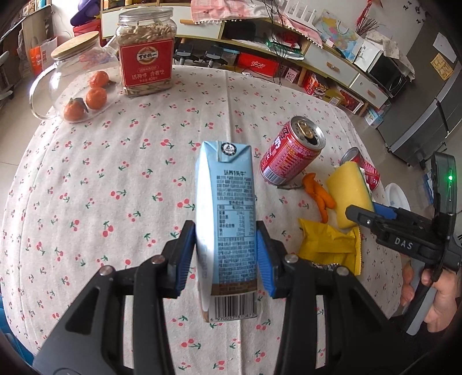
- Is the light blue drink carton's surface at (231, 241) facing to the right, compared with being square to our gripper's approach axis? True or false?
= true
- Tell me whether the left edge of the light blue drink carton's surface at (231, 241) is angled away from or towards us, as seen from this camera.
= towards us
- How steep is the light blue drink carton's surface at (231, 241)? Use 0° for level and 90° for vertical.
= 10°
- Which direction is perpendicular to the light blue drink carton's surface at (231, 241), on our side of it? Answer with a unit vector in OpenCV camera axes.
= [0.27, -0.27, -0.93]
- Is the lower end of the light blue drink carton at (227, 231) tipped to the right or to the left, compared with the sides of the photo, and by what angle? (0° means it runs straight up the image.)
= 2° to the right
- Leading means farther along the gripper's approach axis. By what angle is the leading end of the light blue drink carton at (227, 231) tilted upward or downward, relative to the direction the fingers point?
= 57° upward
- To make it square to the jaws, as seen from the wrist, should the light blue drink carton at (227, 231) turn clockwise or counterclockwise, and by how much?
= turn it 2° clockwise
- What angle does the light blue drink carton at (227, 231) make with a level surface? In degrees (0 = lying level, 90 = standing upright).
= 10°
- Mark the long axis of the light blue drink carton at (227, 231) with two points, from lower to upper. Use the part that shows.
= (229, 321) and (224, 140)
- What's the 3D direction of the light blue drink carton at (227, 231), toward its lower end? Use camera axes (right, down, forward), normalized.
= [0.04, 0.96, -0.27]
